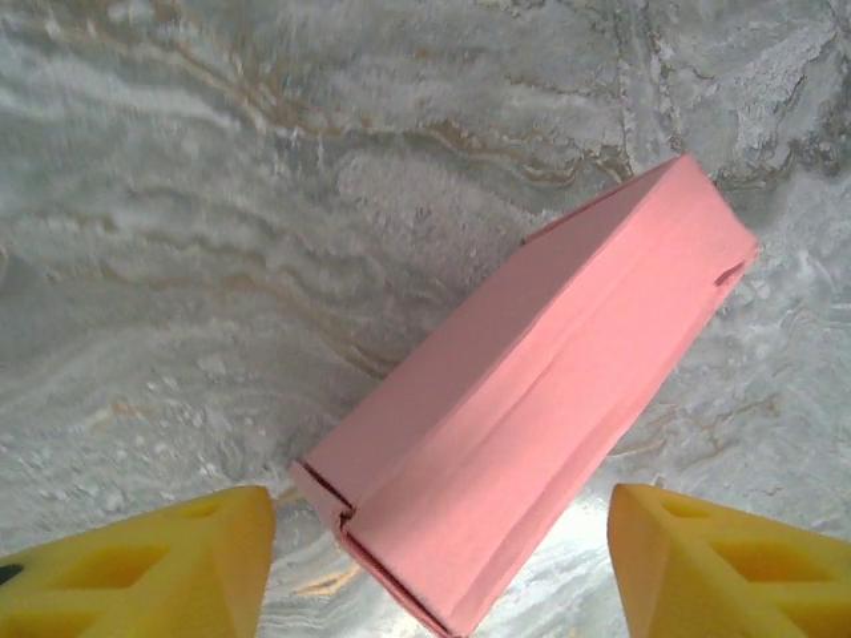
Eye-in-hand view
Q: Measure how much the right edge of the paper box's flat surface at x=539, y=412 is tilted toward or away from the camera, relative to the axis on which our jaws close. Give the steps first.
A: Normal (right, down, forward): x=0.33, y=-0.14, z=-0.93
Line between the fingertips: x=1.00, y=0.00, z=-0.03
Result: 21° away
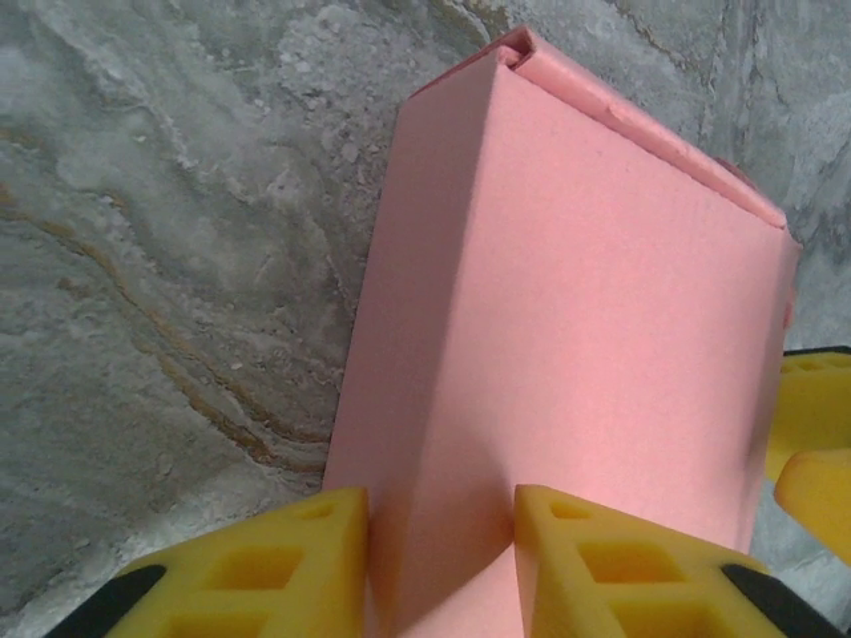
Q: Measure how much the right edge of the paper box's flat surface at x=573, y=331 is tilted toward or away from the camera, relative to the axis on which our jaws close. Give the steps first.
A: Normal (right, down, forward): x=0.54, y=0.05, z=-0.84
Line between the fingertips: x=1.00, y=0.00, z=-0.03
Result: 34° away
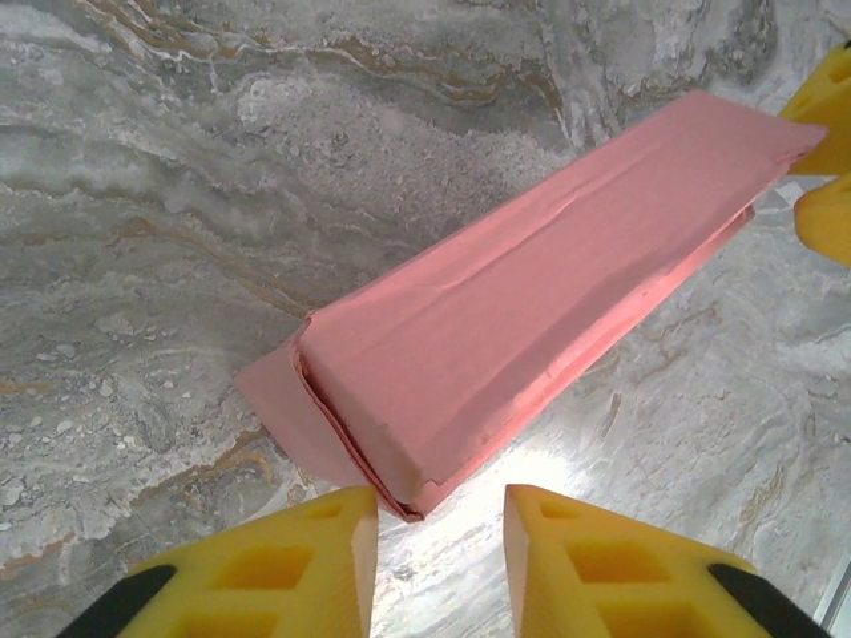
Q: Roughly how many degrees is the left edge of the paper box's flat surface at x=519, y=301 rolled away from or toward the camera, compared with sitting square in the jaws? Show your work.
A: Normal (right, down, forward): x=0.07, y=-0.57, z=-0.82
Line between the fingertips: x=1.00, y=0.00, z=-0.03
Result: 5° toward
